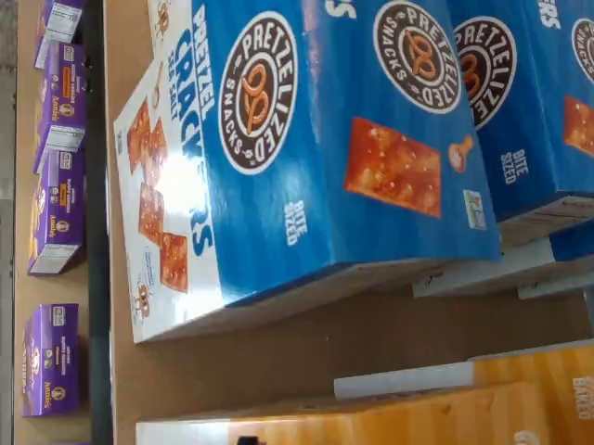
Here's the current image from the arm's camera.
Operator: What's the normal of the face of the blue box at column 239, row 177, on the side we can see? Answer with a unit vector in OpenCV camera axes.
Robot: x=-0.83, y=-0.04, z=-0.55
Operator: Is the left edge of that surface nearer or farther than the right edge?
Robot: Farther.
